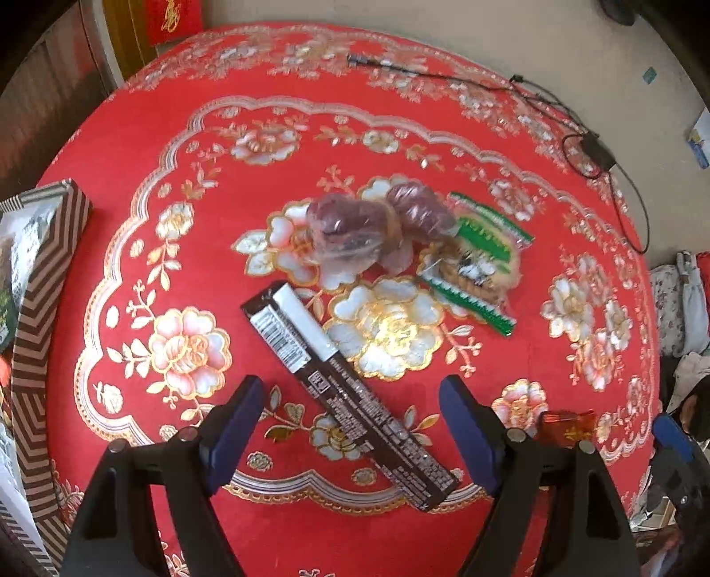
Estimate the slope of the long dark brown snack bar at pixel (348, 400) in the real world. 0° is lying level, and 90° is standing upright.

0°.

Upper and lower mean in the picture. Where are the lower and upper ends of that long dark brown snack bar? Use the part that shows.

(443, 501) and (261, 290)

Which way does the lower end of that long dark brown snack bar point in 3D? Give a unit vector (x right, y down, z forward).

[0.64, 0.75, -0.16]

